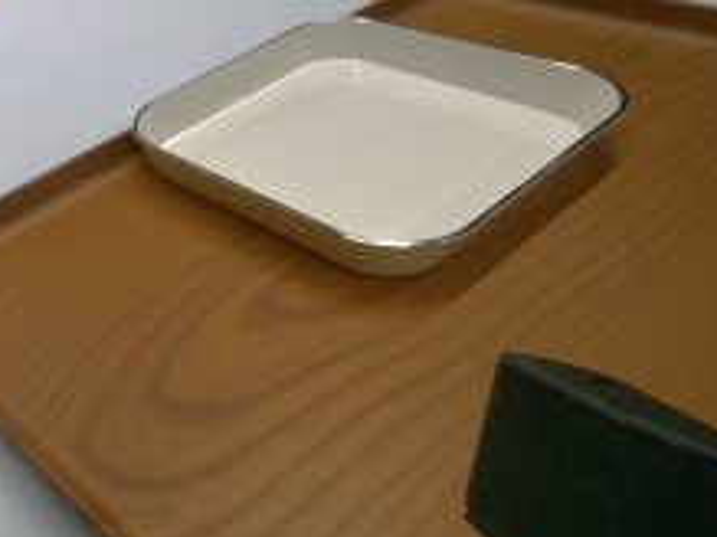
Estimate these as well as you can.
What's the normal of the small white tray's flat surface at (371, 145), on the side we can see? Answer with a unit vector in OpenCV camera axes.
(0.12, -0.77, -0.62)
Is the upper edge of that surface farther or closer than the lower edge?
Farther.
